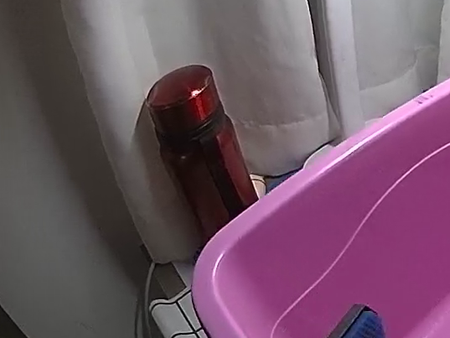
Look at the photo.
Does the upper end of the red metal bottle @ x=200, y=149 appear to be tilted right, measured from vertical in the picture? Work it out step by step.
Ends: upper x=171, y=71; lower x=235, y=224
Result: no
